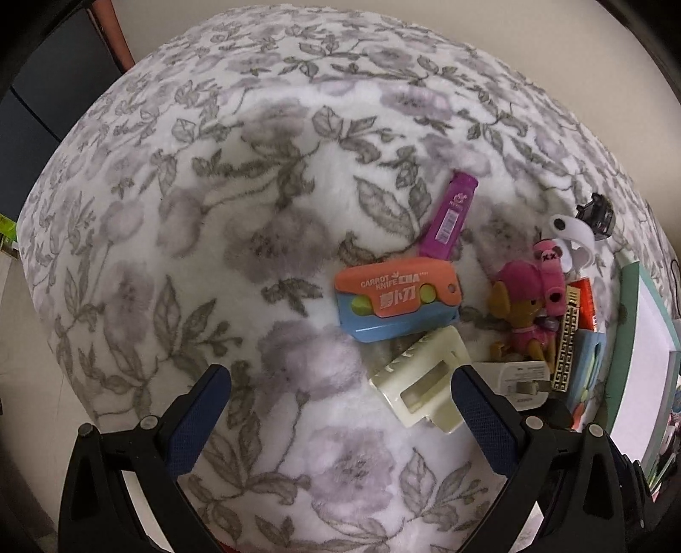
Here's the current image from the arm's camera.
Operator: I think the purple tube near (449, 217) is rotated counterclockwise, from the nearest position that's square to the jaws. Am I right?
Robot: no
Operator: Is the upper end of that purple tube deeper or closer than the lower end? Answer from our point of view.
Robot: deeper
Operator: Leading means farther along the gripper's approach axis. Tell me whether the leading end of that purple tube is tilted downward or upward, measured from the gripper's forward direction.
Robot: up
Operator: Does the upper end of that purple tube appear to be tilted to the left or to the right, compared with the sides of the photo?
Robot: right
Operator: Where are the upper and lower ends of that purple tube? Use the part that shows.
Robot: (467, 174) and (430, 261)
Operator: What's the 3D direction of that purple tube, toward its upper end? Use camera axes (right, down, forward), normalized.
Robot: x=0.50, y=-0.84, z=0.21
